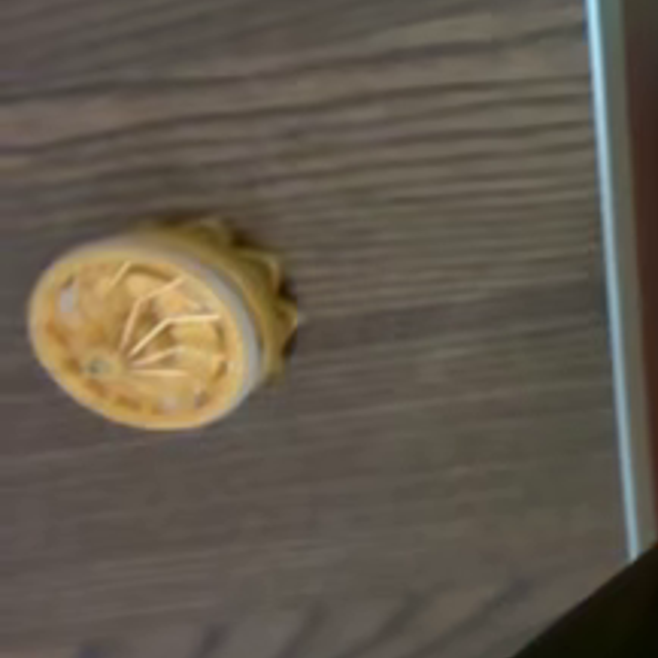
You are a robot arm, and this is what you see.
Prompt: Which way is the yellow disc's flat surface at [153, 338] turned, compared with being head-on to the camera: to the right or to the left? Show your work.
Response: Normal (right, down, forward): [-0.45, 0.39, -0.81]
Result: to the left

